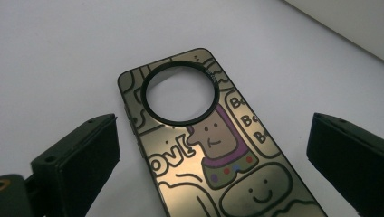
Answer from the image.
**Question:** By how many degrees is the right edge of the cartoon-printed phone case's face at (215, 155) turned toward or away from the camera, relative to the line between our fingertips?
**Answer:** away by 1°

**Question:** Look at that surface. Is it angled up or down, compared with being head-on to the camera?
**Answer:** up

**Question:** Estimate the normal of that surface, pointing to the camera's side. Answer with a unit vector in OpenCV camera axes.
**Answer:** x=0.02, y=-0.49, z=-0.87

